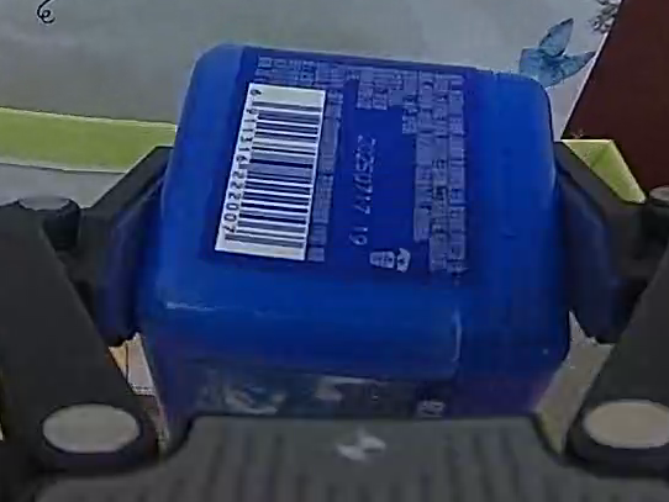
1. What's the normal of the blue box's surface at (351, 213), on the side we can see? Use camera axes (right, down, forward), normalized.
(0.08, -0.49, -0.87)
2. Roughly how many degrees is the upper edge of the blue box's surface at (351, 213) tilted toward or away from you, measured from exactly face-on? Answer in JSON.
{"direction": "away", "degrees": 32}
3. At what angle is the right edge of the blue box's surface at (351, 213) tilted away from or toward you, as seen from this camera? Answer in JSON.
{"direction": "away", "degrees": 6}
